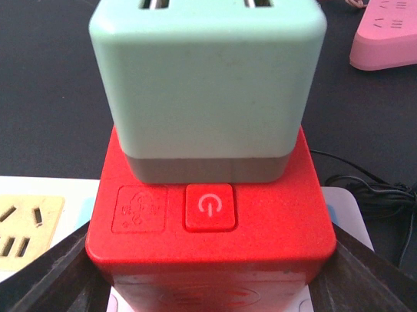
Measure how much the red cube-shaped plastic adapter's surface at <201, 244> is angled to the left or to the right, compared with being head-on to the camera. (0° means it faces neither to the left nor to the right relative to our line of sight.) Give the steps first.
Normal (right, down, forward): x=0.00, y=-0.57, z=-0.82
Result: left by 1°
